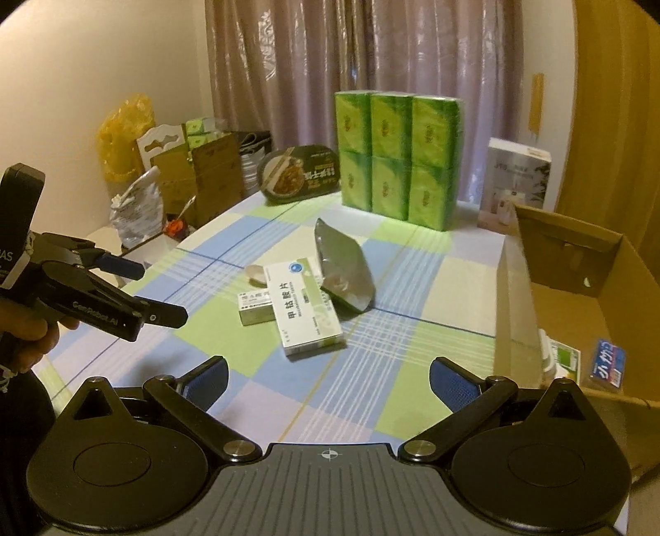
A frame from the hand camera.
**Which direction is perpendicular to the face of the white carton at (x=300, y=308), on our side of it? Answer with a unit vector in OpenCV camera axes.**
(0.08, -0.59, -0.80)

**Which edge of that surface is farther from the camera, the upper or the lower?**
upper

